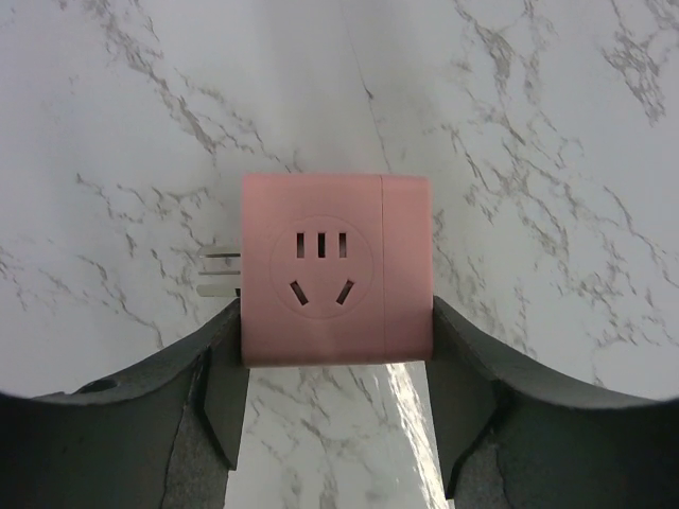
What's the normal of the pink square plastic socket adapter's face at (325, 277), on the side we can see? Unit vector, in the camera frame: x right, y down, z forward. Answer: (0.07, -0.08, -0.99)
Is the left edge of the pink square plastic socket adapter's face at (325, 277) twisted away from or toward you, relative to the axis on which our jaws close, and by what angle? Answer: toward by 5 deg
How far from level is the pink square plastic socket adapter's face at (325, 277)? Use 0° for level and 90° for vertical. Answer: 6 deg
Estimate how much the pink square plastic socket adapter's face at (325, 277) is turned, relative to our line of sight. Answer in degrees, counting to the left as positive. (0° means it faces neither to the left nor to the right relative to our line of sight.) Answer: -2
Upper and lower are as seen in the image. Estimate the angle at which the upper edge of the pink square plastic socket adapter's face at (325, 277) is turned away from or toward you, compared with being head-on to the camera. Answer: away by 1 deg
